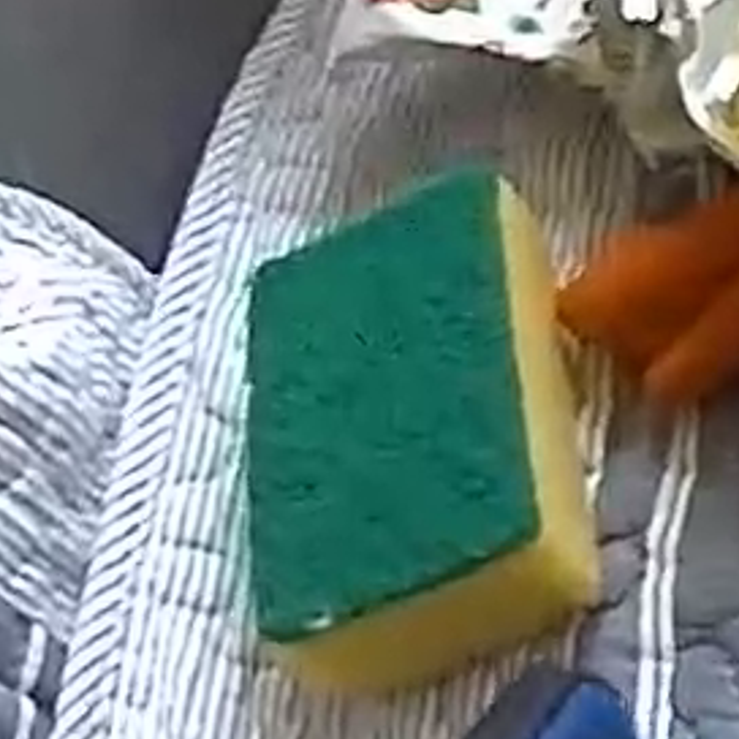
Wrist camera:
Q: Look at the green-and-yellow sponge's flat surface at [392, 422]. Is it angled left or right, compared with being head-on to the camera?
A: left
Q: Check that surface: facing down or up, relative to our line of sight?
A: up
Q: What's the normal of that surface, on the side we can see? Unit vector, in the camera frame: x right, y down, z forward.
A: (-0.50, -0.52, -0.69)
